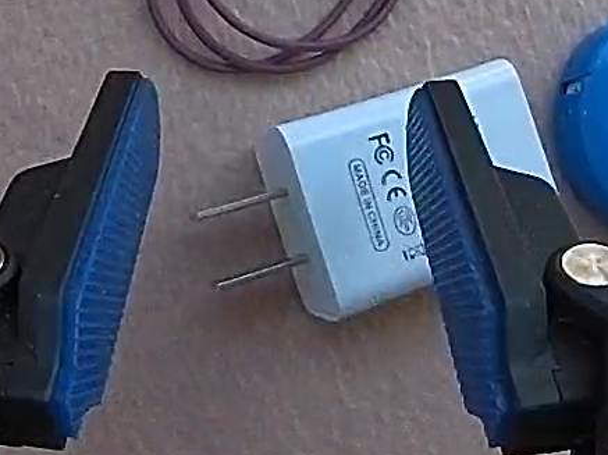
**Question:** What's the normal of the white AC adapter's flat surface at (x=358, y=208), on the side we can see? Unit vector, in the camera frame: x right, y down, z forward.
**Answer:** [0.28, -0.02, -0.96]

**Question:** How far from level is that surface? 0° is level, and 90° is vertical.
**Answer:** 1°

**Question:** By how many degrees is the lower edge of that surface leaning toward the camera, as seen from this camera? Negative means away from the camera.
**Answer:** 3

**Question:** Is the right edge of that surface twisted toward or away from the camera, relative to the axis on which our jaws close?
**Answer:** Away

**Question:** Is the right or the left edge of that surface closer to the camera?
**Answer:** Left

